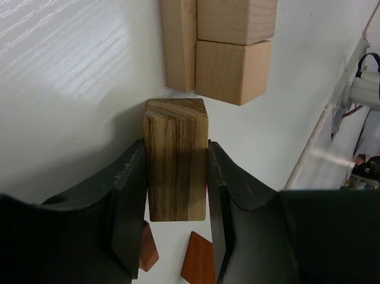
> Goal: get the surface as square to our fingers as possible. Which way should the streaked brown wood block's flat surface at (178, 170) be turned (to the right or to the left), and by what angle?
turn it left by 7 degrees
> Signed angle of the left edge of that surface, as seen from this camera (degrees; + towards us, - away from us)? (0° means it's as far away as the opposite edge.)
4
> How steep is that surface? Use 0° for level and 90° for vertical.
44 degrees
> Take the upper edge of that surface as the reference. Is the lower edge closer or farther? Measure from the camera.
farther
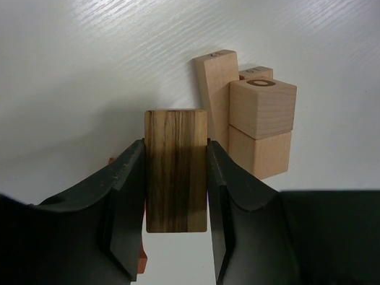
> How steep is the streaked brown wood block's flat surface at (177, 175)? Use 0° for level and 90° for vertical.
22 degrees
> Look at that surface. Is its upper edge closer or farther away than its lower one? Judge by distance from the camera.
closer
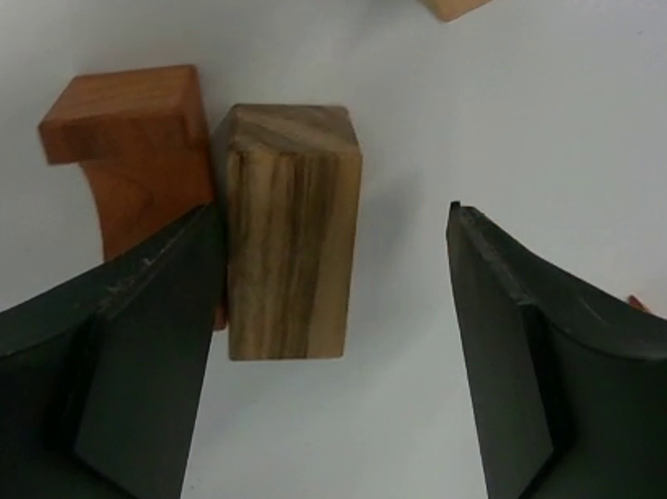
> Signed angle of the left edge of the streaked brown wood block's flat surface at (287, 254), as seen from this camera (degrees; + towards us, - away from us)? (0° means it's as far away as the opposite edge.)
3
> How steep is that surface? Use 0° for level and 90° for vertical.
0 degrees
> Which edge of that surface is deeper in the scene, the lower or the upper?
lower
